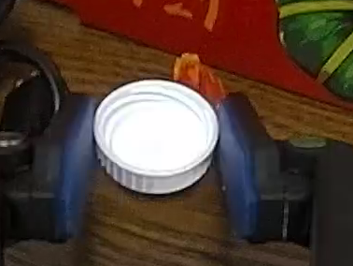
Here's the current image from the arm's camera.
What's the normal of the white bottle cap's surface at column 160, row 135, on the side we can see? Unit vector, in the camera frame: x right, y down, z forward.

[0.06, -0.39, -0.92]

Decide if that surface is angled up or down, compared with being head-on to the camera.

Up.

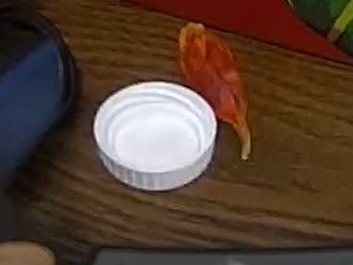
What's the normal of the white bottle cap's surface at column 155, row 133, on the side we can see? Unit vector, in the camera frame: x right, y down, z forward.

[-0.01, -0.57, -0.82]

